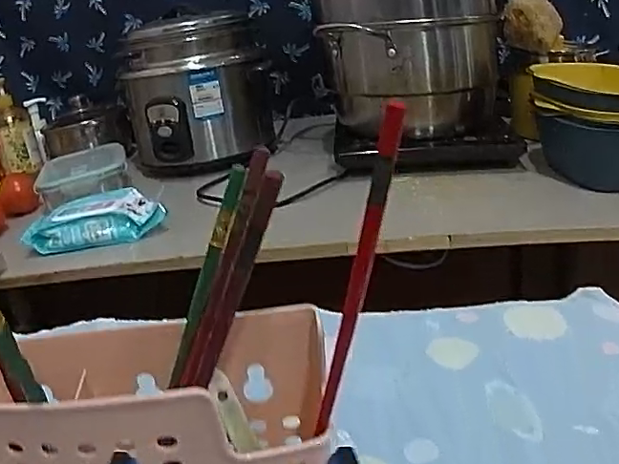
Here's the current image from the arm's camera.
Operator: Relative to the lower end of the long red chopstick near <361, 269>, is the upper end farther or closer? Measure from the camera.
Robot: closer
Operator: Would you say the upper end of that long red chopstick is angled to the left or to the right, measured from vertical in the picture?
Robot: right
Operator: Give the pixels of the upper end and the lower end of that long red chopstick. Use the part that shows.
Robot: <397, 101> and <318, 436>
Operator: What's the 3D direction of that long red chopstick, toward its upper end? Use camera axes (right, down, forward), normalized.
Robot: x=0.17, y=-0.92, z=-0.35
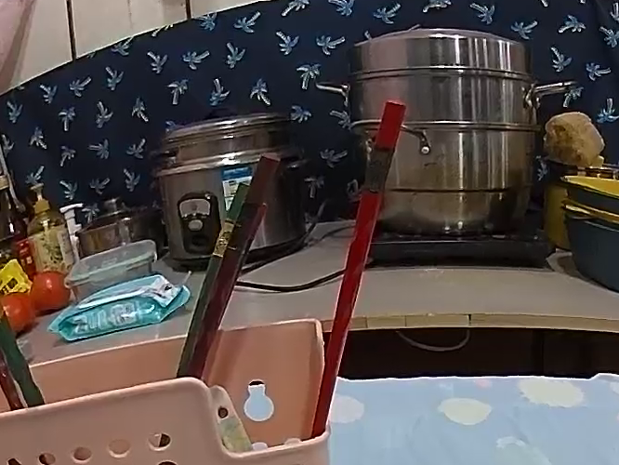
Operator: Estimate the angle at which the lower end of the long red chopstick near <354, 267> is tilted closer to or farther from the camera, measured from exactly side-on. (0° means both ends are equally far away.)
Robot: 15° farther
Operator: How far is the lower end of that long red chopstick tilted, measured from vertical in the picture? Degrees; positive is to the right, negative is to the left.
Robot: -13
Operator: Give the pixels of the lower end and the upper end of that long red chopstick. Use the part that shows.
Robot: <317, 437> and <396, 101>
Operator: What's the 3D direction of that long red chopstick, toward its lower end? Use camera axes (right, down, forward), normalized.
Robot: x=-0.18, y=0.97, z=0.19
